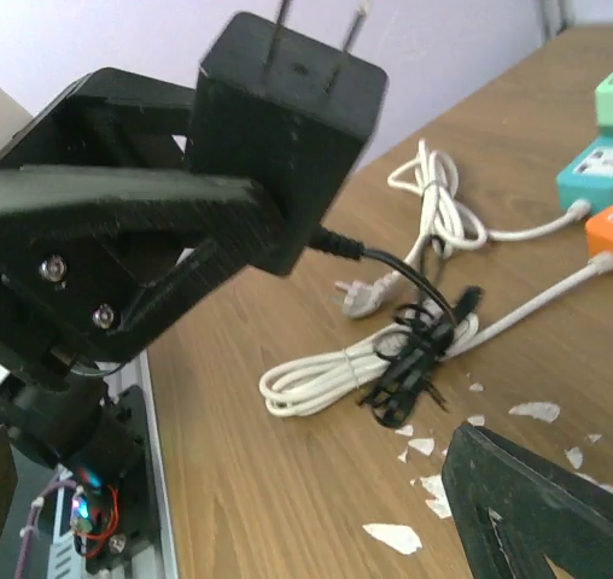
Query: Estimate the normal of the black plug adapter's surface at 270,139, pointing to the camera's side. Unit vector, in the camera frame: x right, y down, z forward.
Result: [-0.20, 0.74, -0.64]
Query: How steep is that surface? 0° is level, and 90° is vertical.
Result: 86°
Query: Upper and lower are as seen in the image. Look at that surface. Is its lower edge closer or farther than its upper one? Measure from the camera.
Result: farther
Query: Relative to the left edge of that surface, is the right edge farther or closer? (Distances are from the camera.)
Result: closer
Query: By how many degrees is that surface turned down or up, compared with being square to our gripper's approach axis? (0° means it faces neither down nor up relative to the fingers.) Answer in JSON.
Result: {"direction": "down", "degrees": 25}
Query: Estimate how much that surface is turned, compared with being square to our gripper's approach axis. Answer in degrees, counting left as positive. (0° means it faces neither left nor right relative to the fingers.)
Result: 19
